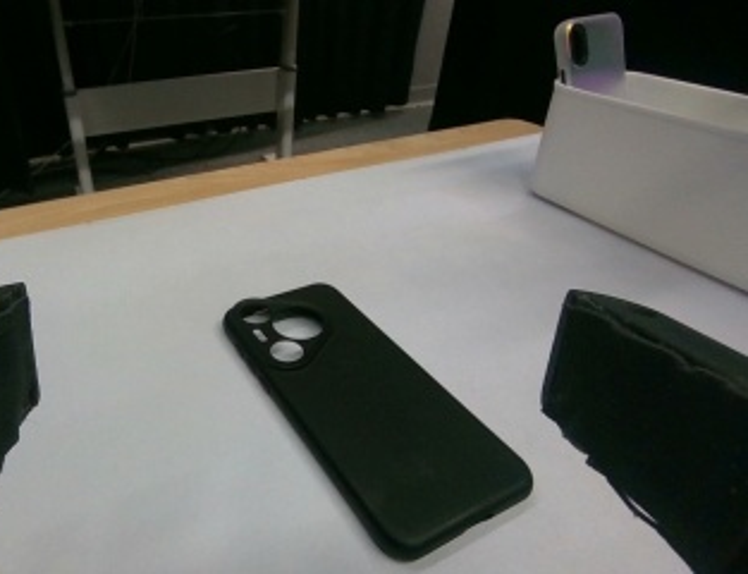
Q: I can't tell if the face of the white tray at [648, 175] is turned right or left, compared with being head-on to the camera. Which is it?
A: left
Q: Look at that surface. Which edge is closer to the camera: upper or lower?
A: the upper edge
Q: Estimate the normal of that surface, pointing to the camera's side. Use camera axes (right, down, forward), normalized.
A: (-0.79, 0.29, -0.54)
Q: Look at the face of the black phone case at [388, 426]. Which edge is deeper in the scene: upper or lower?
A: the upper edge
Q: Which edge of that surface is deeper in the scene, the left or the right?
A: the right edge
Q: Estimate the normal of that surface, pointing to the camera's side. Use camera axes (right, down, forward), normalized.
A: (0.15, -0.81, -0.57)
